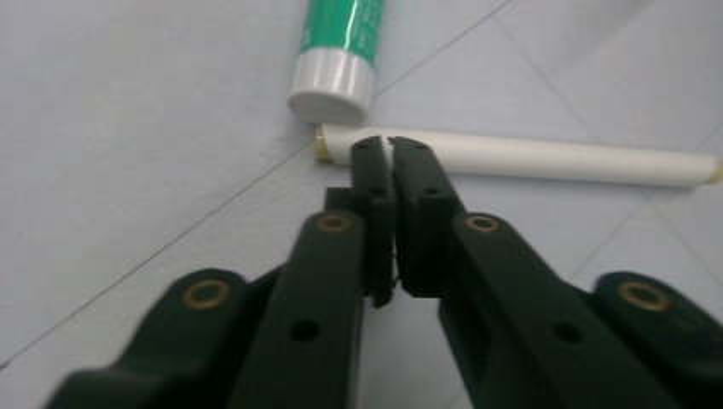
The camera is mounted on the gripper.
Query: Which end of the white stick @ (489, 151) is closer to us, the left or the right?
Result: Left
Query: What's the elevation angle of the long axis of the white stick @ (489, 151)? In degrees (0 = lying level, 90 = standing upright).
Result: 0 degrees
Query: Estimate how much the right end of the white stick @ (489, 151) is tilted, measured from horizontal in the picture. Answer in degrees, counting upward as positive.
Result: -8
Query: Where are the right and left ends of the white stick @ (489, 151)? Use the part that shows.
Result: (720, 183) and (318, 128)
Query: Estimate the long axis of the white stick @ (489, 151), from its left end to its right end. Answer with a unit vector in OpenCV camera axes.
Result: [0.99, 0.11, 0.12]
